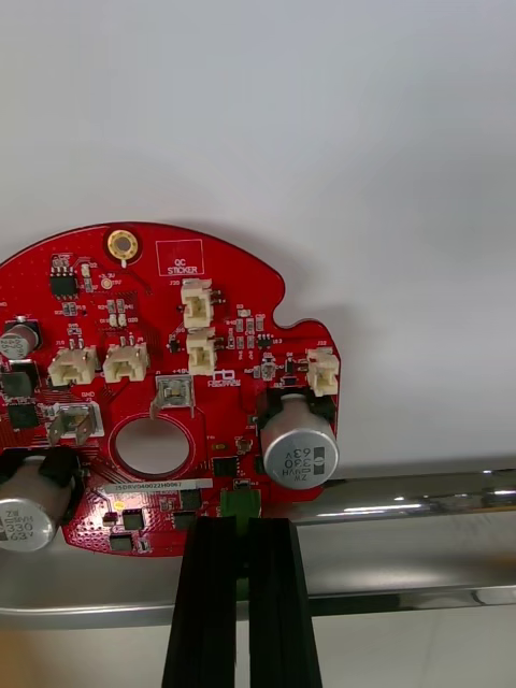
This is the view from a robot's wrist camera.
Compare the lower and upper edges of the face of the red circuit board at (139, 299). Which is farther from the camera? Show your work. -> Normal (right, down, forward): [0.09, 0.45, -0.89]
Result: Lower
